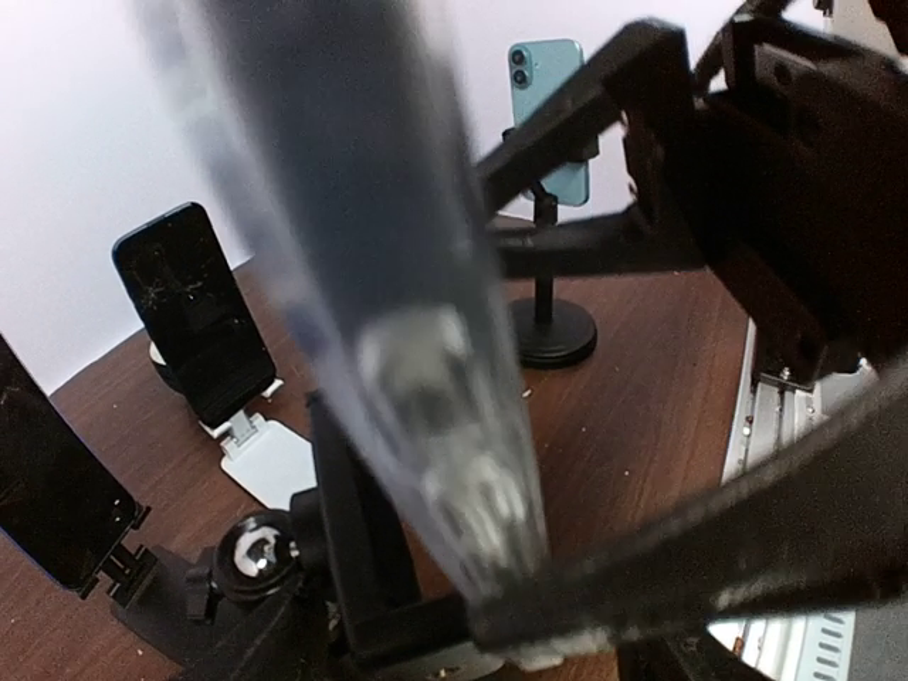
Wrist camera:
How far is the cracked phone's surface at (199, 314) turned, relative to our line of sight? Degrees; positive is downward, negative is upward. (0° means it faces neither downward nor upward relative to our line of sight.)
6
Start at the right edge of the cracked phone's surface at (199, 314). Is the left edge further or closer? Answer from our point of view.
Closer
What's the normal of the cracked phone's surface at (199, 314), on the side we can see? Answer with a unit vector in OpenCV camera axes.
[0.77, 0.14, -0.62]
